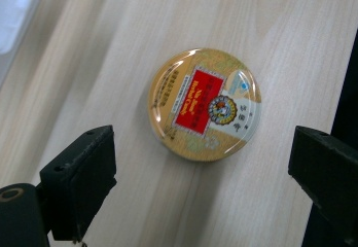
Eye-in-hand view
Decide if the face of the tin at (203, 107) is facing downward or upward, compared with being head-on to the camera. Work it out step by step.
Normal (right, down, forward): x=-0.01, y=-0.10, z=-0.99
Result: upward
